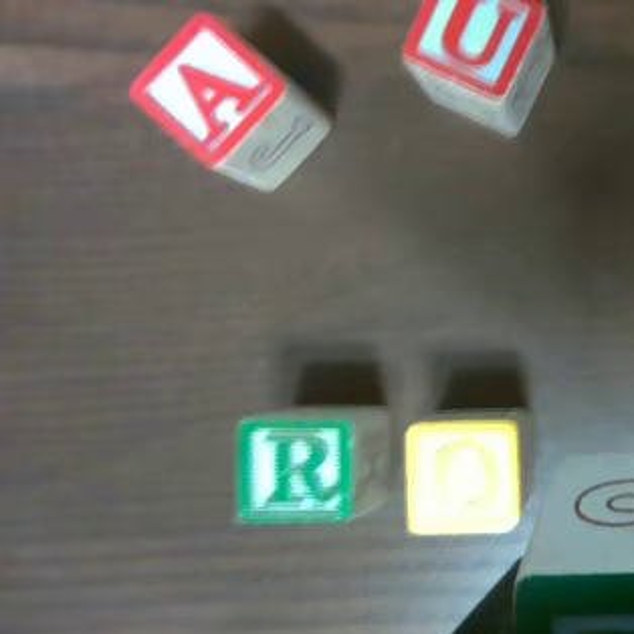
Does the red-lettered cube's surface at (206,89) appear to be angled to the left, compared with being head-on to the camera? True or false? true
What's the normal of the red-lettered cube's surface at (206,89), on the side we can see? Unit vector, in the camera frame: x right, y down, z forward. (-0.38, 0.01, -0.93)
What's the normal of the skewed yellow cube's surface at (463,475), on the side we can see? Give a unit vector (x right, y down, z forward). (-0.38, -0.03, -0.92)
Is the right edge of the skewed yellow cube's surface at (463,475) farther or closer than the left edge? closer
